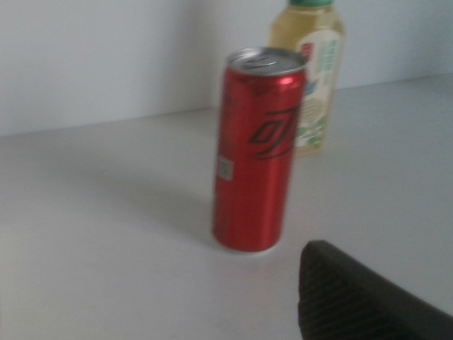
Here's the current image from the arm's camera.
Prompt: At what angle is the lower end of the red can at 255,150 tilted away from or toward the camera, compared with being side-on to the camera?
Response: 31 deg away

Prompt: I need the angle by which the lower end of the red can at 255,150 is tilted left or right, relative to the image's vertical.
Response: 5 deg left

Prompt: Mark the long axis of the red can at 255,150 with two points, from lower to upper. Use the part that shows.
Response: 246,251 and 265,47

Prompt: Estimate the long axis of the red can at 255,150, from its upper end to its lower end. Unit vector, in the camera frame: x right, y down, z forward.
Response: [-0.05, 0.84, 0.54]

